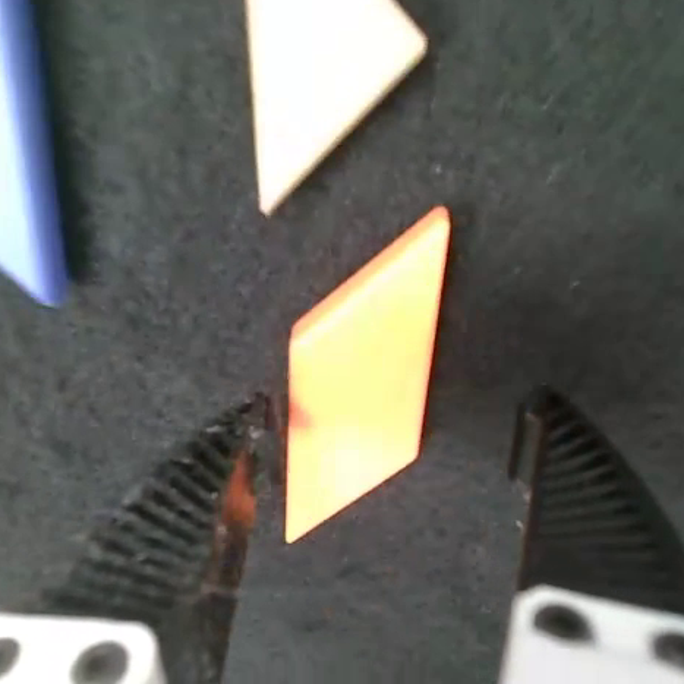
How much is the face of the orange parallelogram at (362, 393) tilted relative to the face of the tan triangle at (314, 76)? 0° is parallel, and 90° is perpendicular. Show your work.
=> Normal (right, down, forward): [0.01, 0.51, -0.86]
Other normal: [-0.03, 0.50, -0.86]
Result: 2°
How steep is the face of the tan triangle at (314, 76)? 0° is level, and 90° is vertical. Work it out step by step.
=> Normal (right, down, forward): [-0.03, 0.50, -0.86]
Up: [-0.01, 0.49, -0.87]
Result: 1°
